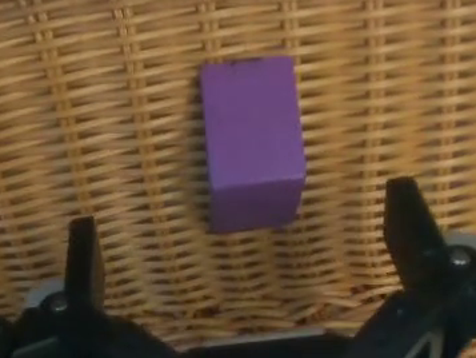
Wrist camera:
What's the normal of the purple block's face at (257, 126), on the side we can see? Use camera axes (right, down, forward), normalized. (-0.03, -0.33, -0.94)
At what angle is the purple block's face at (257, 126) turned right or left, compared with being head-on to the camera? left by 1 deg
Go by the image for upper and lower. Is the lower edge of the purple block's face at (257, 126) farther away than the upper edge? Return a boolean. false
